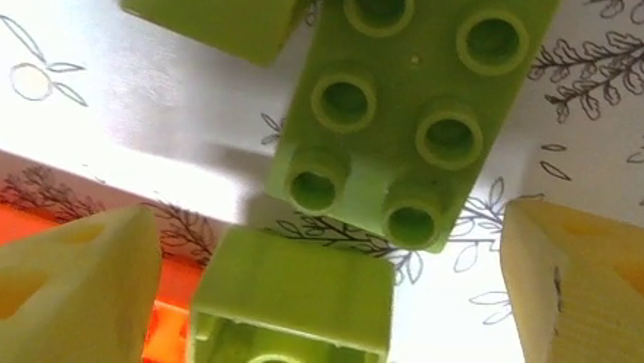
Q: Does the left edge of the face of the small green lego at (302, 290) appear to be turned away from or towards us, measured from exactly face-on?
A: towards
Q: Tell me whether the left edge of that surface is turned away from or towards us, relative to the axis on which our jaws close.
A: towards
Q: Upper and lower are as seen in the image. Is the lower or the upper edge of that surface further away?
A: upper
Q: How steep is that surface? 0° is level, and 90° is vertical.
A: 88°
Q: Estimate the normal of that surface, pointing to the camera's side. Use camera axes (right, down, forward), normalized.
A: x=0.14, y=-0.82, z=-0.56
